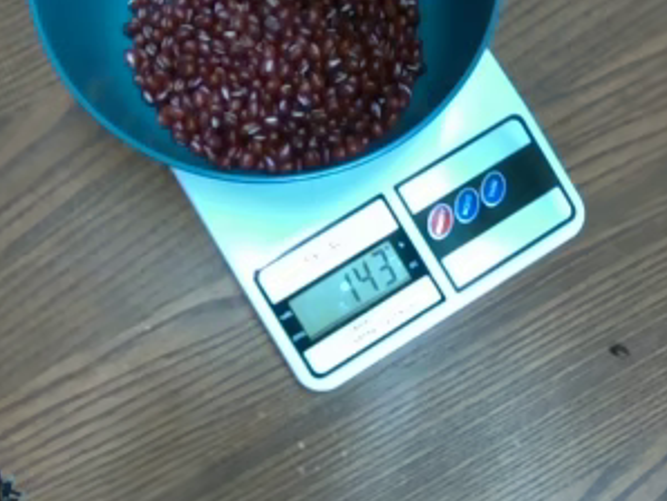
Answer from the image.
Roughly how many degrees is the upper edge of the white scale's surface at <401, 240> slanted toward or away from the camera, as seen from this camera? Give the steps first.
Normal (right, down, forward): x=0.08, y=-0.02, z=-1.00
Result: Away by 2°.
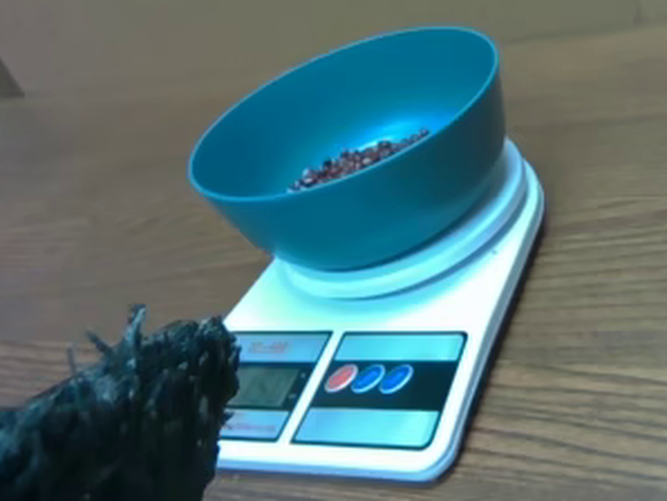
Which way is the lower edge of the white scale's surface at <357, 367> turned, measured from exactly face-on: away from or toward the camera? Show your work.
Normal (right, down, forward): x=-0.44, y=-0.68, z=-0.59
Result: Toward.
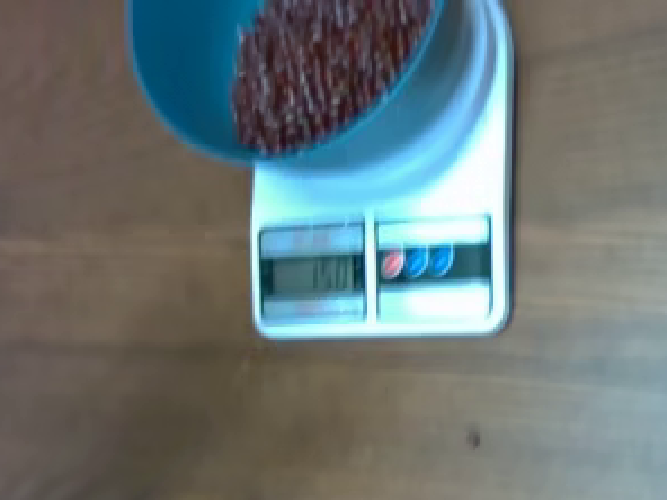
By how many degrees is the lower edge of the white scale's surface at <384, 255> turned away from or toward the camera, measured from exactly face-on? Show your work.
Normal (right, down, forward): x=-0.51, y=-0.14, z=-0.85
Result: Toward by 9°.
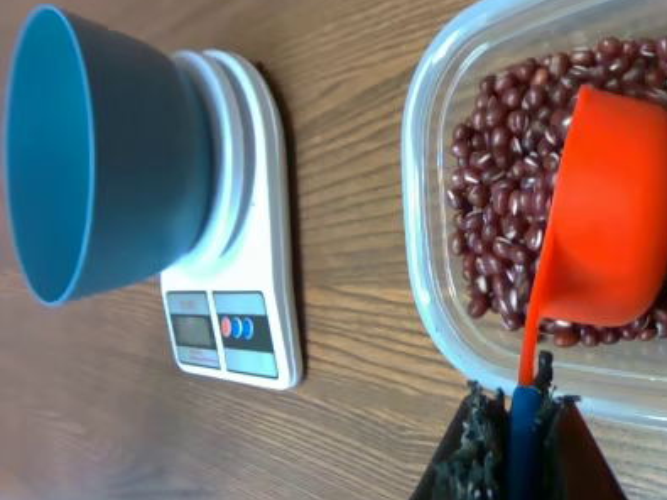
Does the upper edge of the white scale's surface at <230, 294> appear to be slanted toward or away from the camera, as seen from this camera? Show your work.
Normal (right, down, forward): x=-0.81, y=0.14, z=-0.58
Result: Toward.
